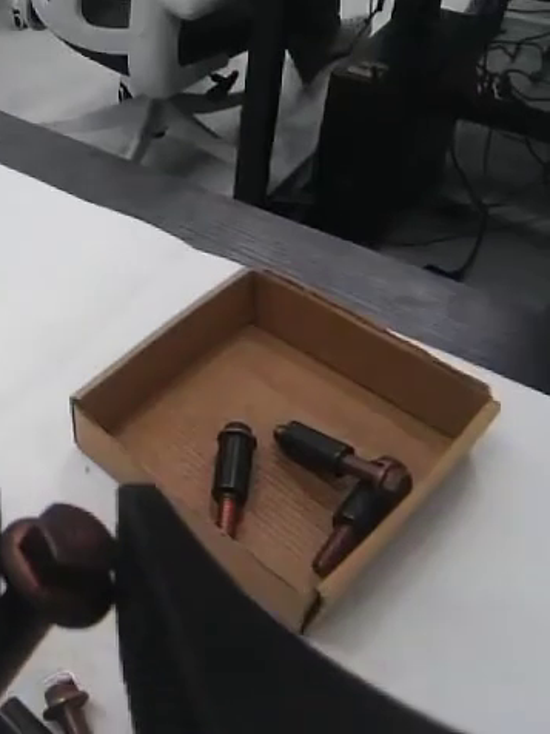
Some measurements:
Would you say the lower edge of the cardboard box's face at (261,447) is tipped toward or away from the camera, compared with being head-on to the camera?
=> toward
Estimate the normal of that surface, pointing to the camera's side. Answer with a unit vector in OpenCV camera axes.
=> (0.14, -0.69, -0.71)
